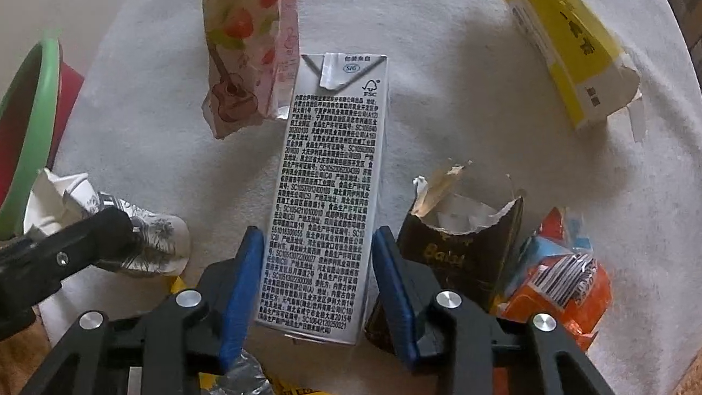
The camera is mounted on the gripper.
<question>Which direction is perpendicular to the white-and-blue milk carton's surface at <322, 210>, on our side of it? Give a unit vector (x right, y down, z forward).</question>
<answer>(-0.14, -0.16, -0.98)</answer>
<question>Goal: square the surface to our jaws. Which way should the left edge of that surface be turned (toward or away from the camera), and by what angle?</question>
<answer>Turn it toward the camera by 14°.</answer>
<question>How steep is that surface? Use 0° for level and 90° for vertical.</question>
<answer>2°.</answer>
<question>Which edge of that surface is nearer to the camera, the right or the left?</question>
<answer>Right.</answer>
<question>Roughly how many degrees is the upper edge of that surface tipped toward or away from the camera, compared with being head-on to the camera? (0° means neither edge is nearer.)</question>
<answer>Away by 7°.</answer>
